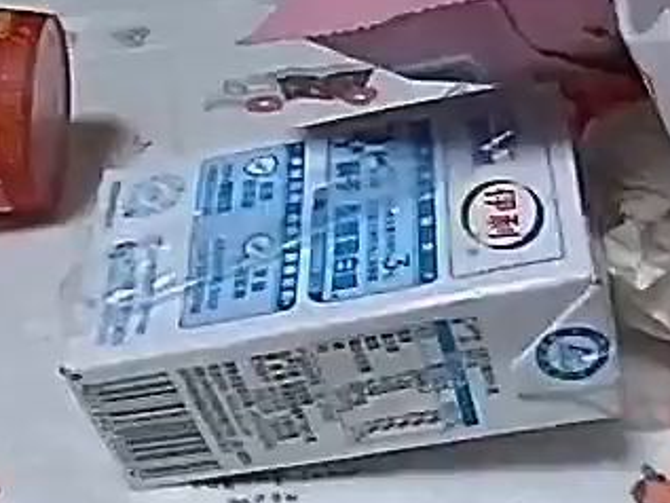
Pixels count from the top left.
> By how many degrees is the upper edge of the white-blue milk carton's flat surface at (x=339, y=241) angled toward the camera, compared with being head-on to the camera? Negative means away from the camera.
-48
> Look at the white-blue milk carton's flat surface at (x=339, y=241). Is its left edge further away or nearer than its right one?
further away
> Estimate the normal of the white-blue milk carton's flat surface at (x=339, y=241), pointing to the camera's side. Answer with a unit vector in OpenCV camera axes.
[-0.28, -0.71, -0.64]
